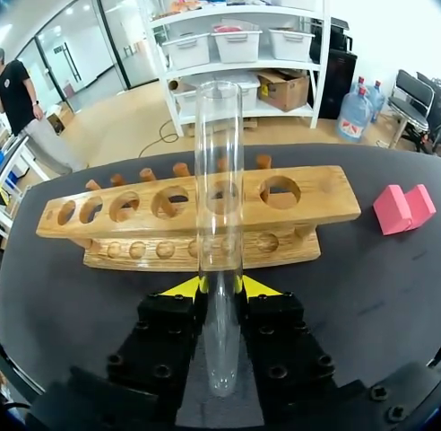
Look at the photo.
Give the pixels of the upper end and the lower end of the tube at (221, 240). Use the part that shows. (219, 81) and (226, 396)
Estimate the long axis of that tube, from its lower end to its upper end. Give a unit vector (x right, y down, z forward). [-0.02, -1.00, -0.02]
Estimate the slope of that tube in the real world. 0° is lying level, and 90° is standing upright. 31 degrees.
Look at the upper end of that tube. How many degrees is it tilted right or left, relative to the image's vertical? Left by 1 degree.
